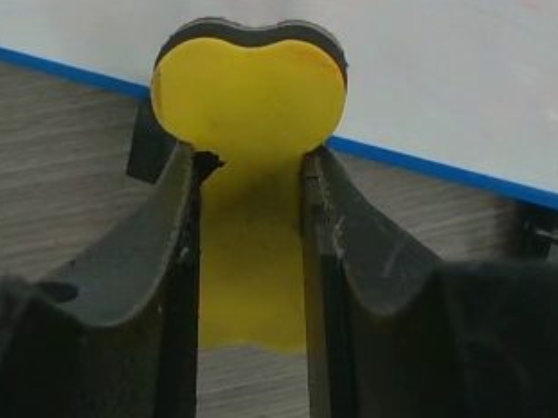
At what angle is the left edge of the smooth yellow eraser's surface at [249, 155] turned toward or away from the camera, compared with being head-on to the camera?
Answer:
3° away
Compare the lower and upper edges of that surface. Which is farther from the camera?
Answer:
lower
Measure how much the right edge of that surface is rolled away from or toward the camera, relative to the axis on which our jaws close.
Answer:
1° toward
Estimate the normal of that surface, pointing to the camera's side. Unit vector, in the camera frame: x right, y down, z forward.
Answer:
[-0.01, 0.43, -0.90]
